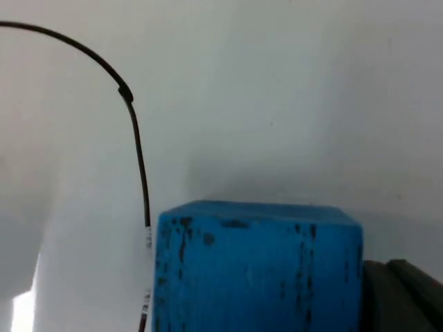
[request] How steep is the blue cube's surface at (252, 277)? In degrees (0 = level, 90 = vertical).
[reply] 3°
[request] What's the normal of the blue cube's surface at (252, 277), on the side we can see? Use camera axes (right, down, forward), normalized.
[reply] x=-0.15, y=-0.12, z=-0.98
